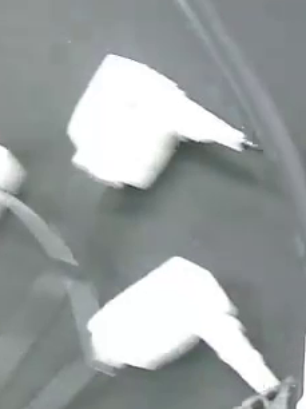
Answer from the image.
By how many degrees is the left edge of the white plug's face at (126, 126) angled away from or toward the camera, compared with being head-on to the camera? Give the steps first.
Normal (right, down, forward): (-0.07, 0.08, -0.99)
Result: 6 degrees away from the camera.

